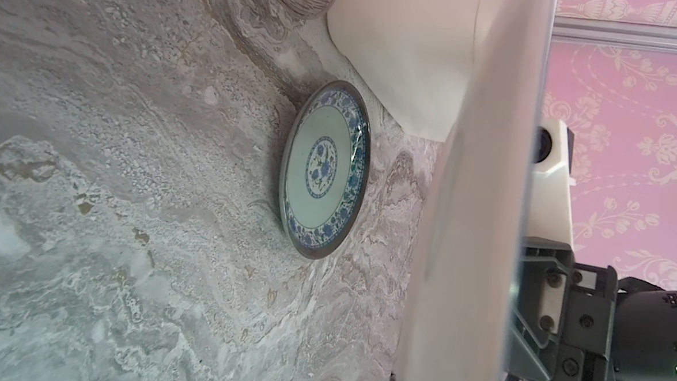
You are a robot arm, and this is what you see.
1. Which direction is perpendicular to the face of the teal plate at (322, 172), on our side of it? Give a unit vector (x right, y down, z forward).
x=0.87, y=0.19, z=-0.46
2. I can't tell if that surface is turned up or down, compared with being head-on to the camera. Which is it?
Down.
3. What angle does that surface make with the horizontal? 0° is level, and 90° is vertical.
0°.
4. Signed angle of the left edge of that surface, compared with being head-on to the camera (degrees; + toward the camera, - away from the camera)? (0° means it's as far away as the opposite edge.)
59
